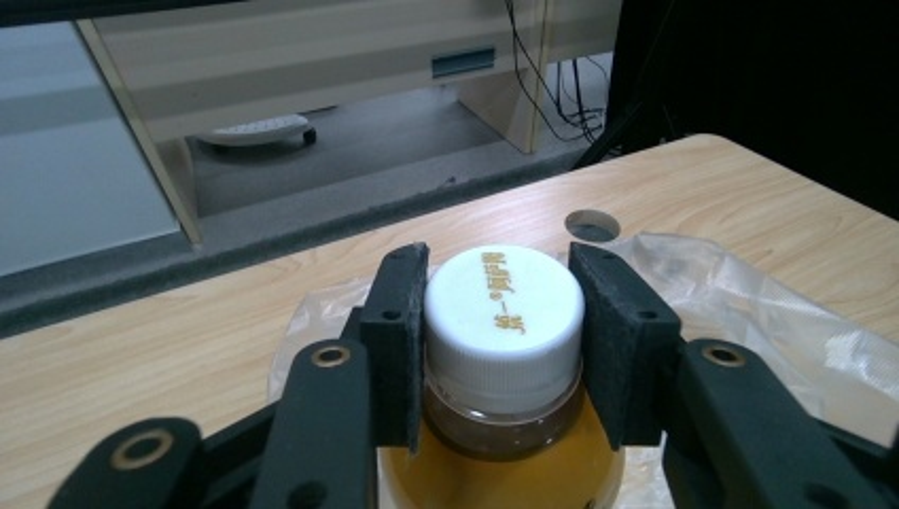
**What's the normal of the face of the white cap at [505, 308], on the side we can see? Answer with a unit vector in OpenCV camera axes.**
[0.00, -0.82, -0.57]

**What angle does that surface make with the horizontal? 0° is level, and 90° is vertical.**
6 degrees

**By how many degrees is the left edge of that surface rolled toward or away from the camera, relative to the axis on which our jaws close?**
0 degrees

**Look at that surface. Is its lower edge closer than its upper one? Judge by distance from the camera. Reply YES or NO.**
YES

